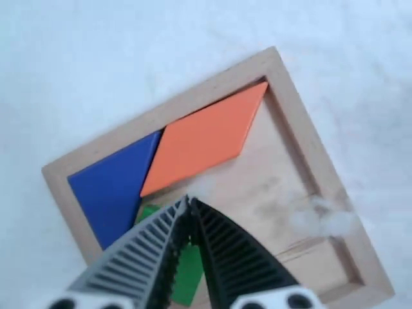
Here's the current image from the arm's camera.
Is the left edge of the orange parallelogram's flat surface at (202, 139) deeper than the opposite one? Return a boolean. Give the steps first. Normal (right, down, forward): (-0.13, -0.04, -0.99)
Result: True
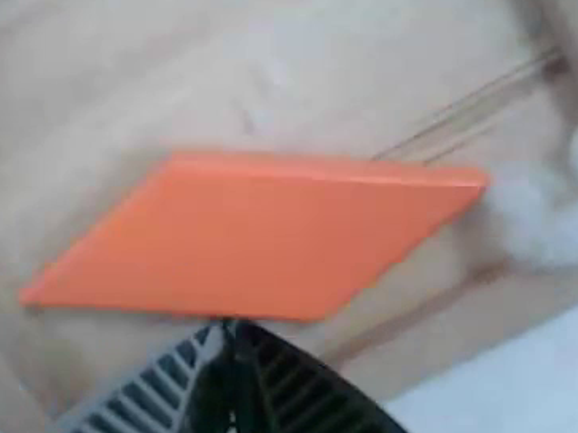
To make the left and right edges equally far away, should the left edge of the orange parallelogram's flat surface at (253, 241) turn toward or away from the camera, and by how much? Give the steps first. Normal (right, down, forward): (-0.01, 0.33, -0.94)
Result: Turn it toward the camera by 3°.
